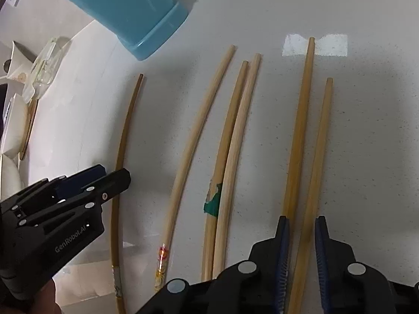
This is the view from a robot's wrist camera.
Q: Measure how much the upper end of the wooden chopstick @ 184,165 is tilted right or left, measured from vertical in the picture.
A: right by 17 degrees
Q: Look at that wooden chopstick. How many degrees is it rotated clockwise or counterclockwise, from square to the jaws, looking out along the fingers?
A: clockwise by 17 degrees
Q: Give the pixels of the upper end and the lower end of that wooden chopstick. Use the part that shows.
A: 234,45 and 159,292
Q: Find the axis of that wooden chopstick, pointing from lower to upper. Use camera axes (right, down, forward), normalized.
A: x=0.31, y=-0.95, z=0.06
